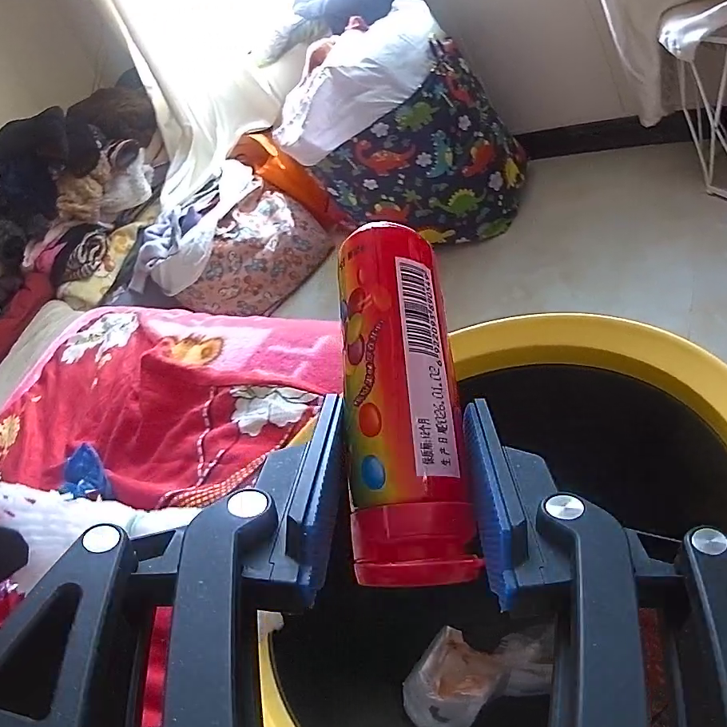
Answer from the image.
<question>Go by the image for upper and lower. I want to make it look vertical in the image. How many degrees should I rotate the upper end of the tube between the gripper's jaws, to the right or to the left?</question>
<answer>Turn it to the right by 4 degrees.</answer>
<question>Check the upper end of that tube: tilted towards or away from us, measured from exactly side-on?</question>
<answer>Away from us.</answer>
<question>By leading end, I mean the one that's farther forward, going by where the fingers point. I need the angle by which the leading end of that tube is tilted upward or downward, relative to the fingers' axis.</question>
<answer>Upward by 44 degrees.</answer>
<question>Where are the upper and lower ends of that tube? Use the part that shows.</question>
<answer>388,220 and 416,588</answer>
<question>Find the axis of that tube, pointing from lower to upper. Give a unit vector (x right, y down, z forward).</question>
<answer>[-0.03, -0.92, 0.40]</answer>
